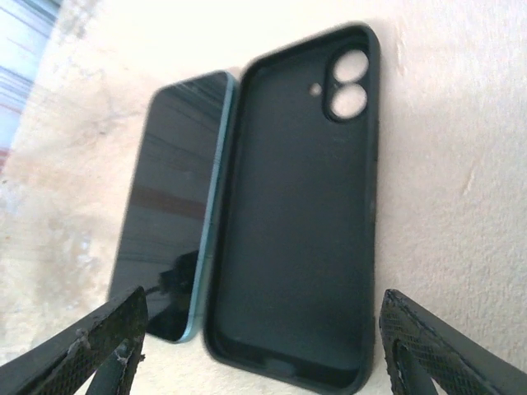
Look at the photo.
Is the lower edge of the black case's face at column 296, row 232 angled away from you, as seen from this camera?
No.
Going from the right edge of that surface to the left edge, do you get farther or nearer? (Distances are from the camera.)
Farther.
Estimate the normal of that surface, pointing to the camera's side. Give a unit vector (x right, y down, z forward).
[-0.52, -0.26, -0.81]
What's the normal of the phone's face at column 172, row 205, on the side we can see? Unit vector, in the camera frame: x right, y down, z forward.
[-0.54, -0.25, -0.80]
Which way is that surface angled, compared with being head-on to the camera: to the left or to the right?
To the left.
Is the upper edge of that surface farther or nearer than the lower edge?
Farther.
